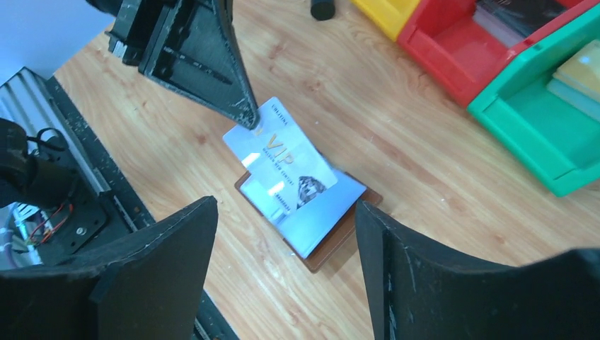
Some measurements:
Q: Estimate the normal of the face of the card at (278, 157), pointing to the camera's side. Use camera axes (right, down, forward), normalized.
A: x=0.08, y=0.17, z=-0.98
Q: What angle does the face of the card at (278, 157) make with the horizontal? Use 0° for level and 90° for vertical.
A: 35°.
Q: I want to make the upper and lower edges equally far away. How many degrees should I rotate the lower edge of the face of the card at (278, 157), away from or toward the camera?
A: Turn it 7° toward the camera.
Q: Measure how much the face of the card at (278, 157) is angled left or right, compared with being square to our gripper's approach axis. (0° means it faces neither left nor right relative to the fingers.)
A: 7° right.
